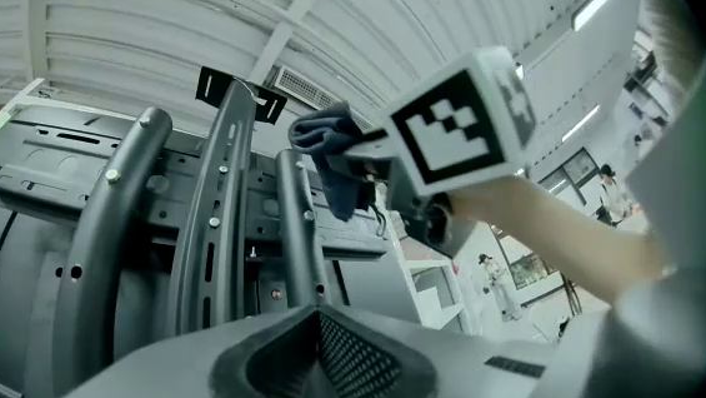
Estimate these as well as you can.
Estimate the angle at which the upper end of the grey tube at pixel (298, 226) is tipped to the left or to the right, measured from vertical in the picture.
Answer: Left by 8 degrees
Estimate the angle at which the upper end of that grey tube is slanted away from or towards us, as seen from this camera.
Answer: Away by 33 degrees
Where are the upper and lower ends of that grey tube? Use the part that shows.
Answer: (287, 150) and (310, 304)
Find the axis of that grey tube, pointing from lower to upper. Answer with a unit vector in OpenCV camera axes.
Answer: x=-0.28, y=-0.81, z=0.52
